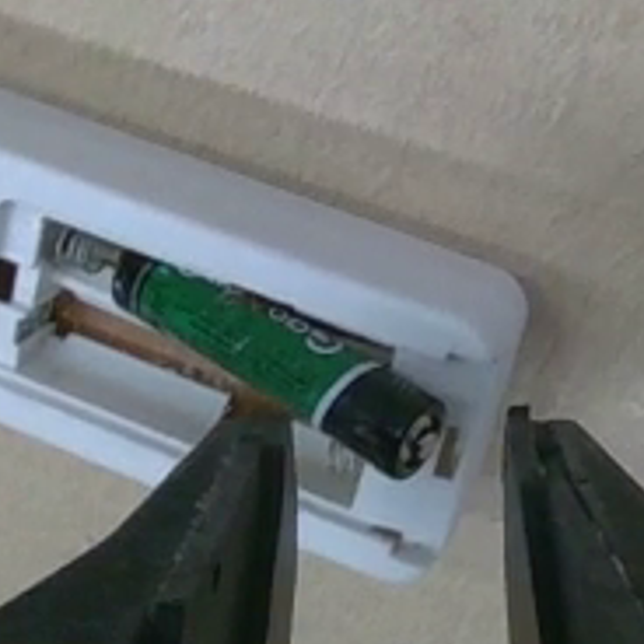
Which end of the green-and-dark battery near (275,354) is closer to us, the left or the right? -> right
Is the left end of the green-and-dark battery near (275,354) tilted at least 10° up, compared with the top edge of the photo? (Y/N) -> Y
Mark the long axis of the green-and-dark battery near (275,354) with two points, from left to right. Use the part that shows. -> (112,263) and (437,444)
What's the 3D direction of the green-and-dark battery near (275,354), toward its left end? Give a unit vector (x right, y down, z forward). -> x=-0.80, y=-0.43, z=0.41
